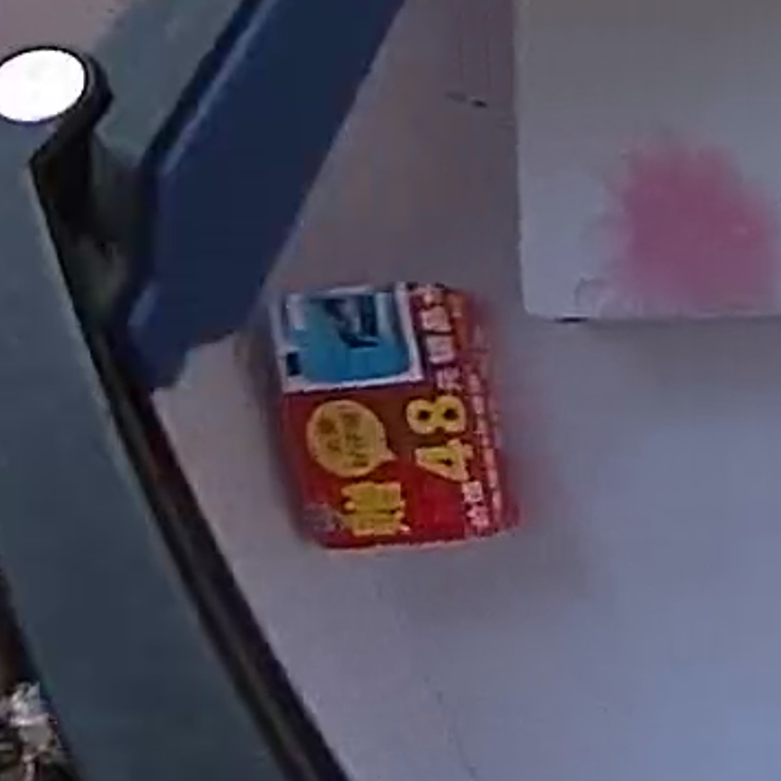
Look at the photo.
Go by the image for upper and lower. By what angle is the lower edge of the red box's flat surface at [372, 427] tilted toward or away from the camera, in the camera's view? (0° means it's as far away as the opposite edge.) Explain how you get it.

Normal (right, down, forward): (-0.38, 0.04, -0.92)
Result: 4 degrees away

